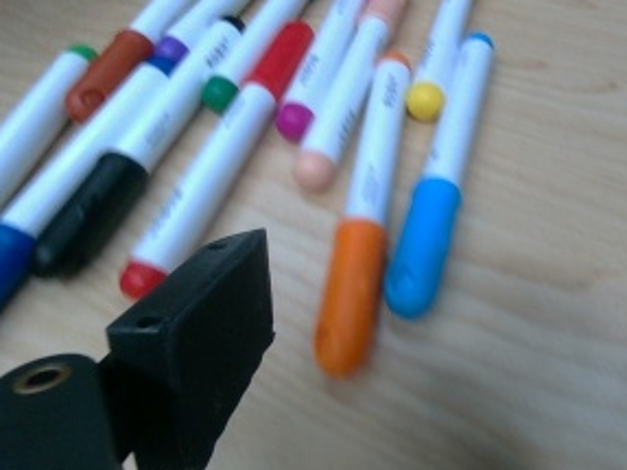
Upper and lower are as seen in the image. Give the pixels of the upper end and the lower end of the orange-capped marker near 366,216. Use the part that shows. 397,53 and 337,376
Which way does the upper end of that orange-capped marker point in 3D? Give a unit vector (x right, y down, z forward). (0.21, -0.83, 0.52)
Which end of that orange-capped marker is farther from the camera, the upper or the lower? upper
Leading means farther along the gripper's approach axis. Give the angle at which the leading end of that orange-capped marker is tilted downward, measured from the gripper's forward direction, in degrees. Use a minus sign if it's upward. -39
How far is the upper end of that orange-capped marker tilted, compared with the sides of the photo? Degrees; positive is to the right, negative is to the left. 10
